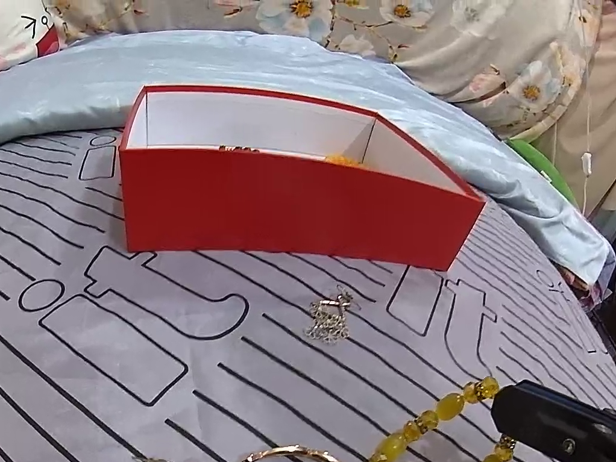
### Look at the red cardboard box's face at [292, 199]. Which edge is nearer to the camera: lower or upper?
upper

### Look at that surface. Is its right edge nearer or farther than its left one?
farther

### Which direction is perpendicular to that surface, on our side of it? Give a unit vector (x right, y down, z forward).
(0.25, 0.58, -0.77)

